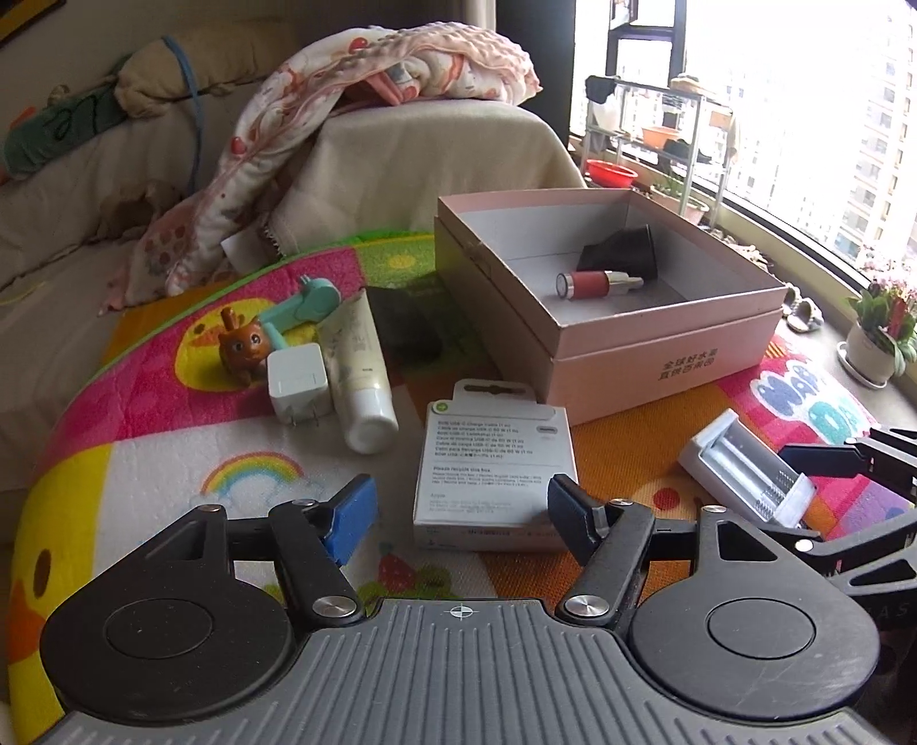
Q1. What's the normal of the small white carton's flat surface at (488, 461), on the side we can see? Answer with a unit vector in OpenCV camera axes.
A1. [0.01, -0.75, -0.66]

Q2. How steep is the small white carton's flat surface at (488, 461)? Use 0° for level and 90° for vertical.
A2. 1°

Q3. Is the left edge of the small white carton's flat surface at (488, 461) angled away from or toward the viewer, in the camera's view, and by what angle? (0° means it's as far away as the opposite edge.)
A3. toward the viewer by 4°

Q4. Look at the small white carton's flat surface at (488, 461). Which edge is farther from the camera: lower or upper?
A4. the upper edge

